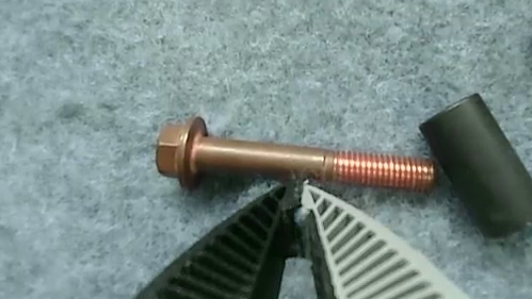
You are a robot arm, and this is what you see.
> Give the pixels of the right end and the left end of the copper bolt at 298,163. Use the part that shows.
436,176 and 156,149
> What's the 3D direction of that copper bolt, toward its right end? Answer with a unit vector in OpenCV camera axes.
[0.98, 0.10, -0.18]
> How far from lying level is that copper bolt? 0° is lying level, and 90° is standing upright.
3 degrees.
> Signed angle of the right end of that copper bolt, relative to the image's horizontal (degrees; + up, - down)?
-6
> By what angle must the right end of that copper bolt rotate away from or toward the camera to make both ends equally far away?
Turn it 7 degrees away from the camera.
